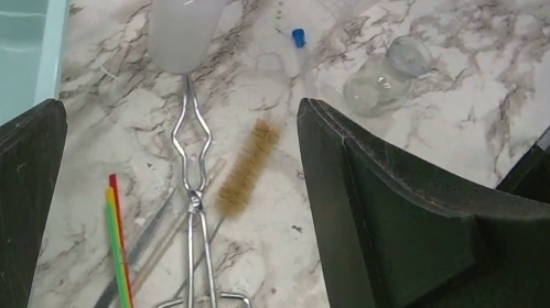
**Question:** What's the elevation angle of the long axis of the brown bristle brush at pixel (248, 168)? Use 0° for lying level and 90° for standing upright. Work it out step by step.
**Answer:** Ends: upper (271, 120); lower (224, 216)
Axis, lower to upper (right, down, forward): (0.39, -0.82, 0.41)
Up: (0.30, -0.29, -0.91)
Result: 1°.

